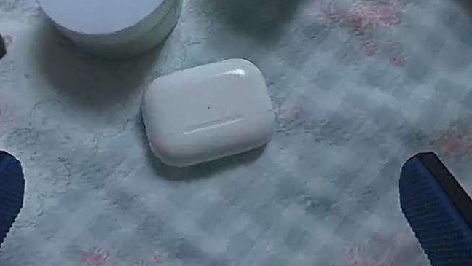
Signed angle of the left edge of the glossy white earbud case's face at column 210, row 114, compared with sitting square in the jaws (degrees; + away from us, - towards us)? -1
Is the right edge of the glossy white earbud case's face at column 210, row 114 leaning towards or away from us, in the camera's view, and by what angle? 1 degree away.
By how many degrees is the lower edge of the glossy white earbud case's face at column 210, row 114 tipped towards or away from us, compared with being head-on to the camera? 6 degrees towards.
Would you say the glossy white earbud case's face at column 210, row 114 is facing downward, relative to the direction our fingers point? No.
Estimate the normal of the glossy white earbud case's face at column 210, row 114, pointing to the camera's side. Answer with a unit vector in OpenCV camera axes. [0.08, -0.06, -1.00]
